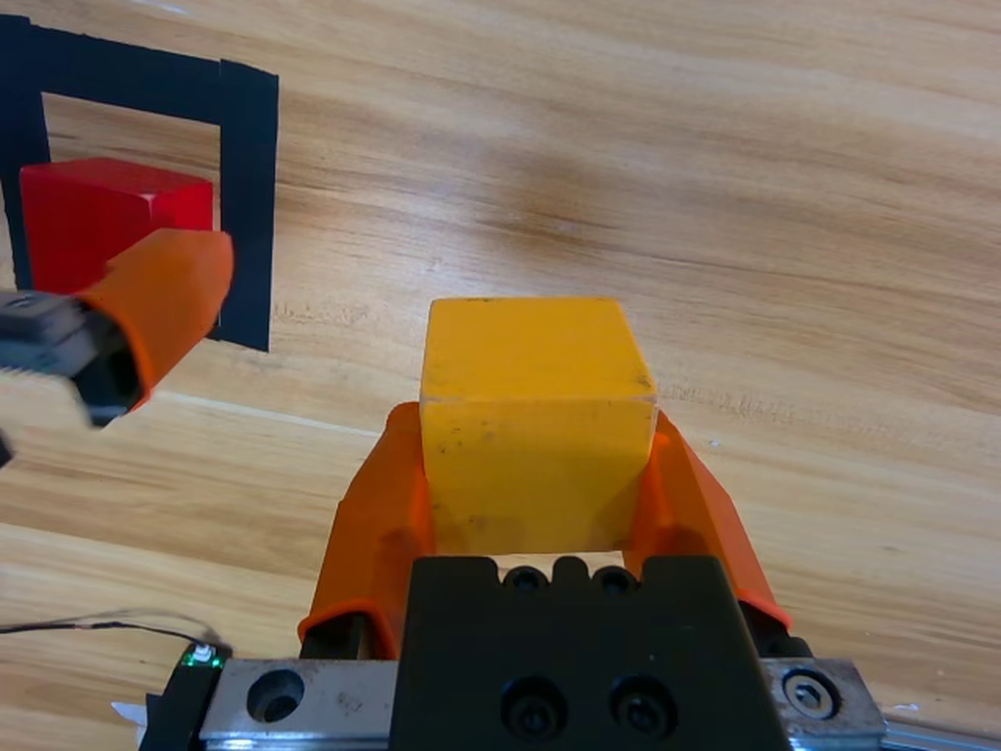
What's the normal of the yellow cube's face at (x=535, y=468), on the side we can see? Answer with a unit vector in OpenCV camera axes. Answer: [0.11, 0.48, -0.87]
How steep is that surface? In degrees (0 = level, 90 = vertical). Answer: 10 degrees
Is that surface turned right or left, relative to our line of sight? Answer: right
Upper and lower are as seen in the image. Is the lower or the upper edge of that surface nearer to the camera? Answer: upper
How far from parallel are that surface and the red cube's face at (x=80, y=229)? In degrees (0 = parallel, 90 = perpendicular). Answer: 11 degrees
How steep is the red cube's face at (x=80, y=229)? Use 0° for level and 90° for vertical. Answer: 1 degree
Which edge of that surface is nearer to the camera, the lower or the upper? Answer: upper
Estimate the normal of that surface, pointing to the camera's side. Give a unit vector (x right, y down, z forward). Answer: [-0.07, 0.41, -0.91]
